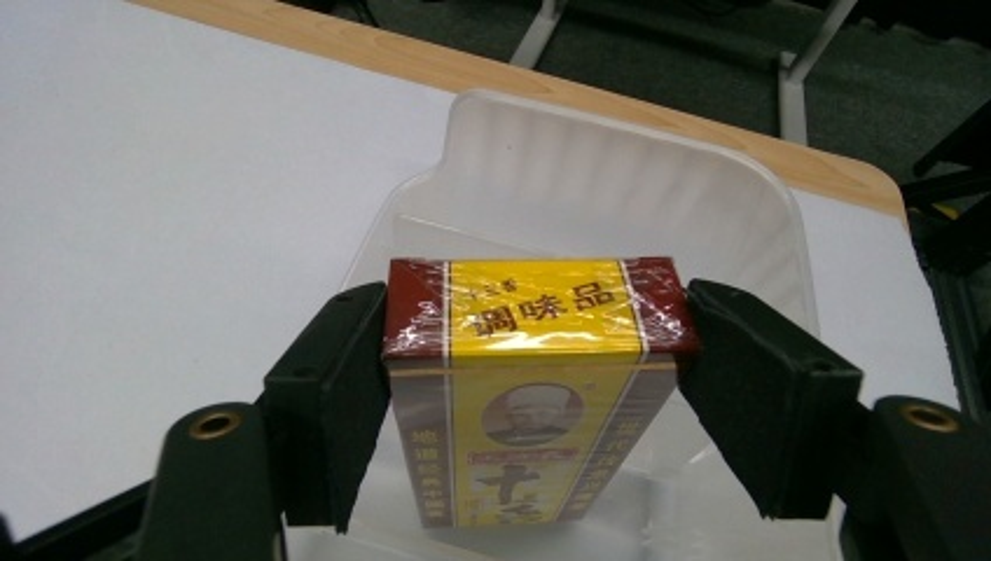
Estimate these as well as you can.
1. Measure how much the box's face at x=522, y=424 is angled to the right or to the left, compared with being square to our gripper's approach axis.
To the right by 4 deg
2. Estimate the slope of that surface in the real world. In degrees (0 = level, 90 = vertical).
80 deg
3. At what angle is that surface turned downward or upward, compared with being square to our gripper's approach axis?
Downward by 30 deg
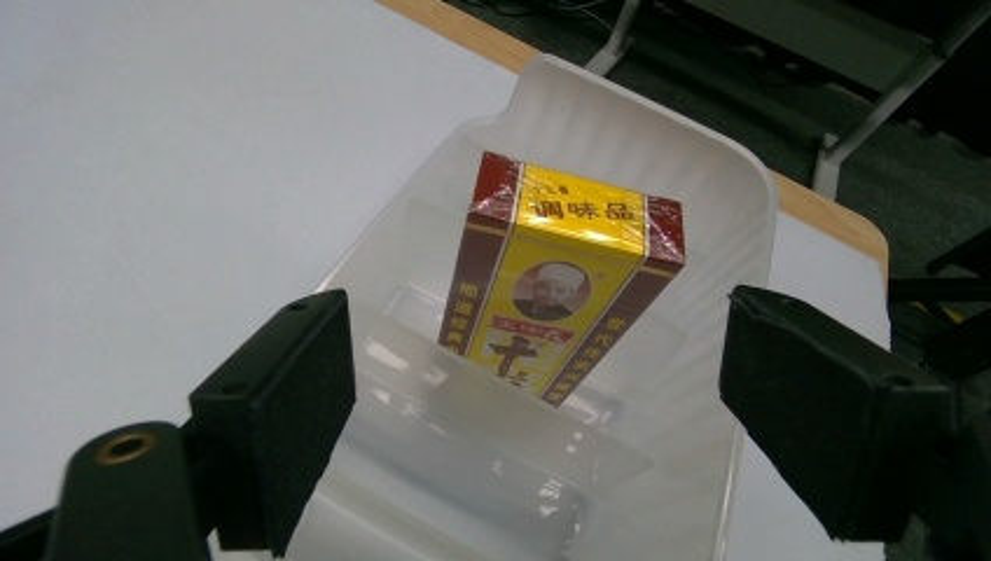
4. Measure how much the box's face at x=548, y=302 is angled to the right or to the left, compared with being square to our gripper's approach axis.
To the left by 10 deg
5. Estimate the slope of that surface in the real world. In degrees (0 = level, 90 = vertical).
90 deg
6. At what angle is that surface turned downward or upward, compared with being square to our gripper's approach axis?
Downward by 37 deg
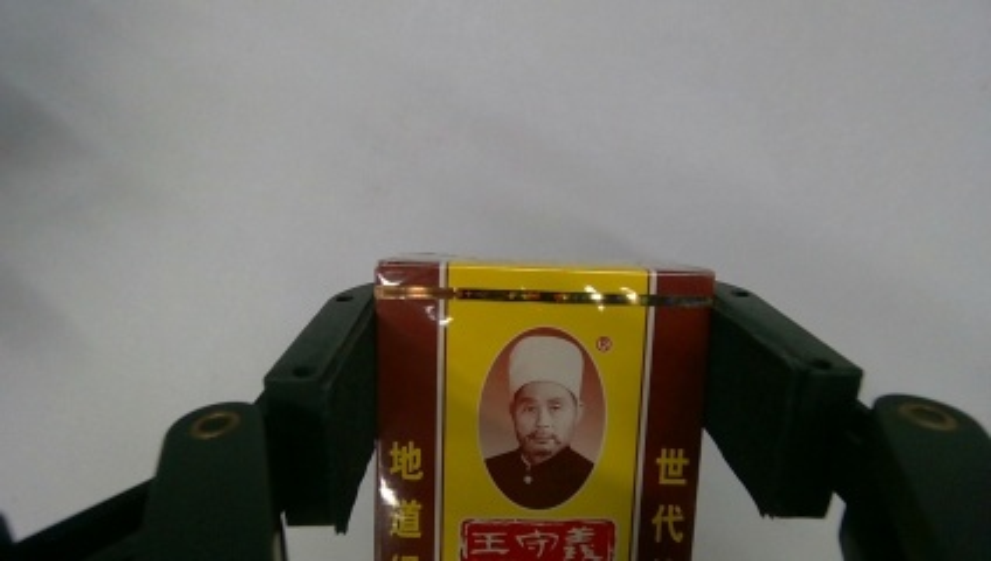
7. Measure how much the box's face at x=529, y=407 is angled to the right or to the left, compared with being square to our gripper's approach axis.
0 deg
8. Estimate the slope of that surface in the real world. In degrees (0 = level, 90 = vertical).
20 deg
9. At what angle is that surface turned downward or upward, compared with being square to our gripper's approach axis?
Upward by 14 deg
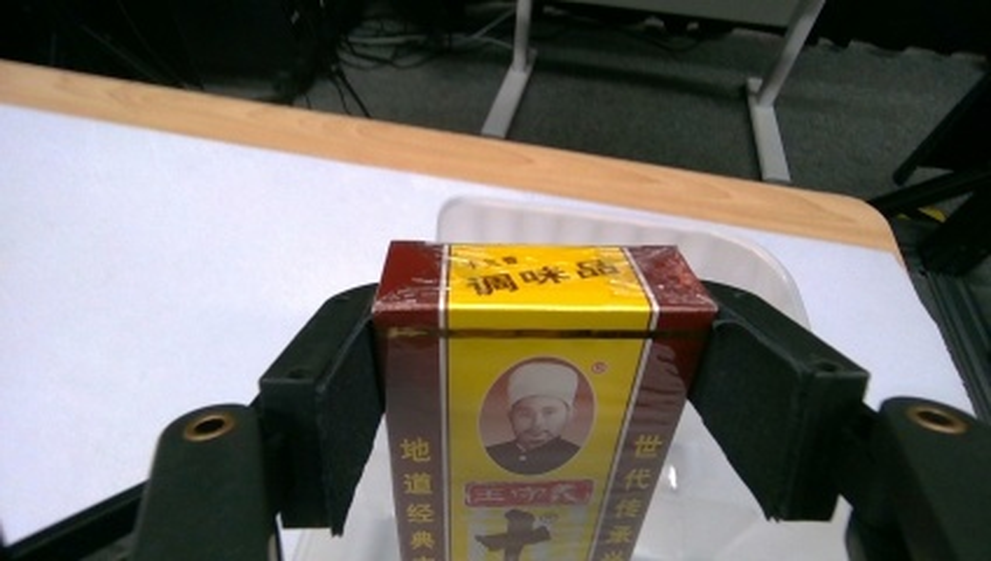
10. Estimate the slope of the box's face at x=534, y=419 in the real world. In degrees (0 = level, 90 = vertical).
65 deg
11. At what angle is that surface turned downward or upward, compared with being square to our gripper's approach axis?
Downward by 10 deg
